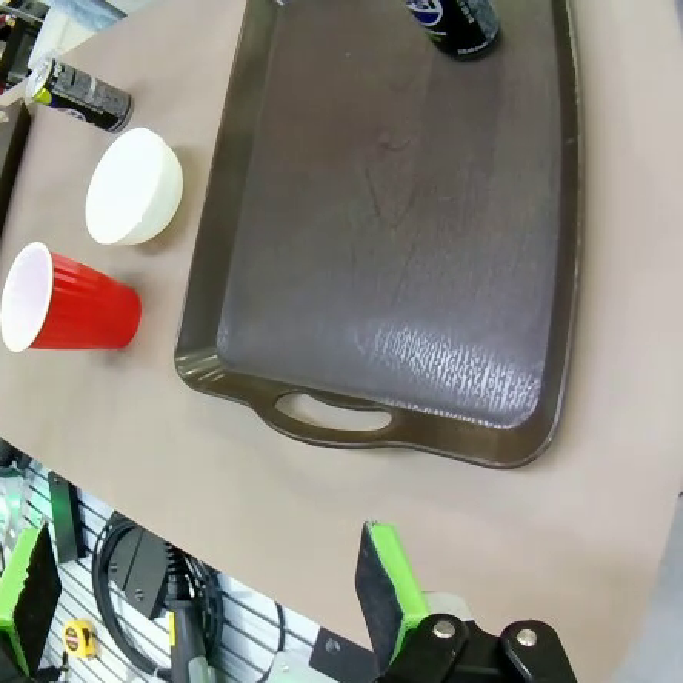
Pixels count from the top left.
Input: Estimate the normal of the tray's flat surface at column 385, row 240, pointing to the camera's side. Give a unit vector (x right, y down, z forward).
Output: [-0.52, -0.16, -0.84]
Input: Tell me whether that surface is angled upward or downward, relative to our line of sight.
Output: Up.
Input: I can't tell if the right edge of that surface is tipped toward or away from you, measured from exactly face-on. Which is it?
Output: Toward.
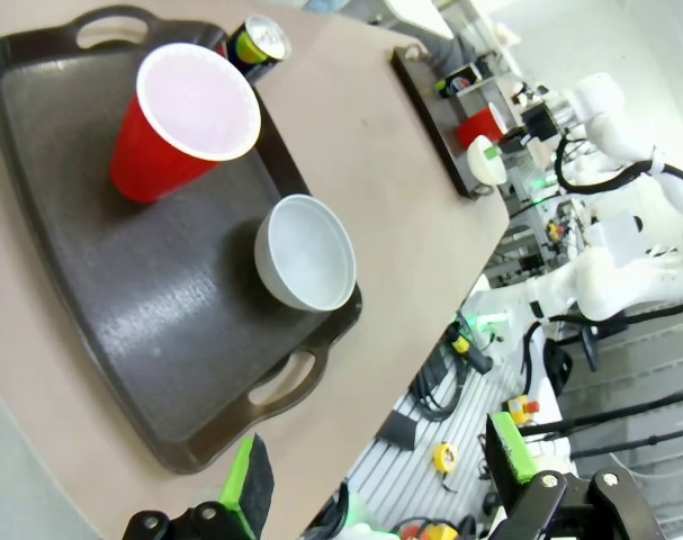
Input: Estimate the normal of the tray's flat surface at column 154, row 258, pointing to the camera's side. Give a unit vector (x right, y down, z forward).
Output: [0.73, -0.27, -0.62]
